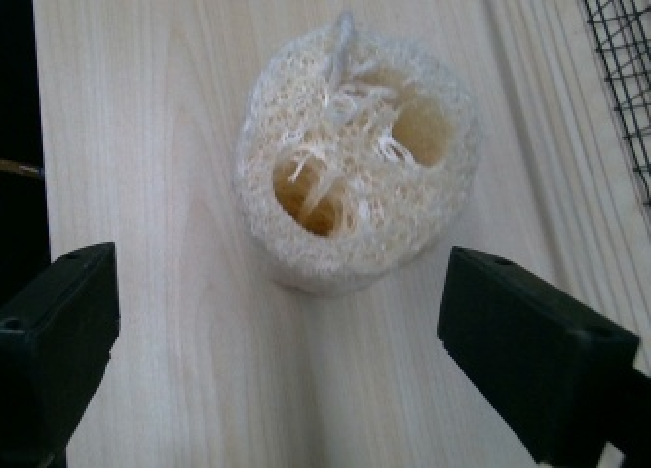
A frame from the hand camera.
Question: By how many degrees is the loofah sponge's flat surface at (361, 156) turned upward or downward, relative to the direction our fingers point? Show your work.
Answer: Normal (right, down, forward): x=0.18, y=0.05, z=-0.98
Fingers: x=-0.20, y=-0.29, z=0.93
Result: 14° up

